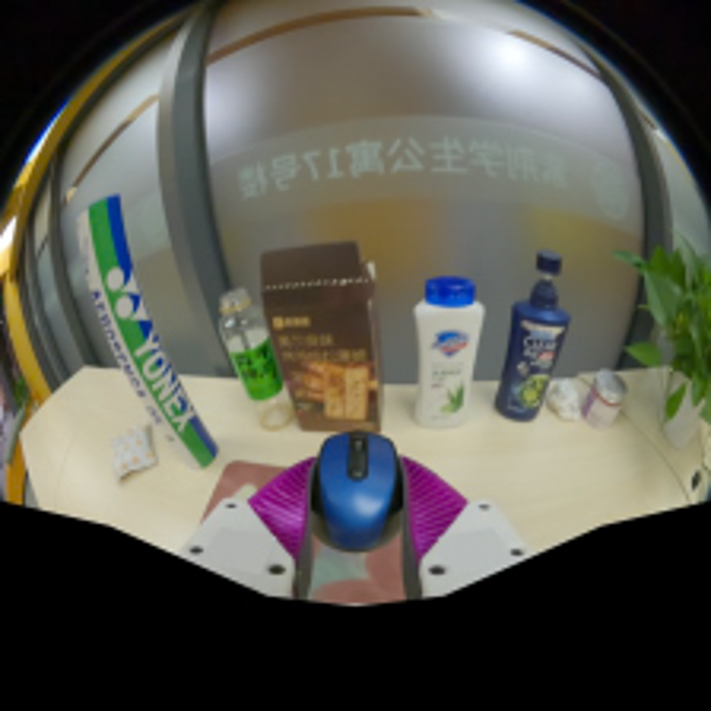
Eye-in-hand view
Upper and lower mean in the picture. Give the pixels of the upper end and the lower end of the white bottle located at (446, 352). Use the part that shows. (452, 277) and (437, 428)
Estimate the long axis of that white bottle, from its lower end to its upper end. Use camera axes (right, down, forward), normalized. x=-0.08, y=-0.86, z=-0.51
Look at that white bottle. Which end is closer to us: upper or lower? Upper
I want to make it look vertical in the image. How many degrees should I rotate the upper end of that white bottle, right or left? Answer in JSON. {"turn": "left", "degrees": 6}
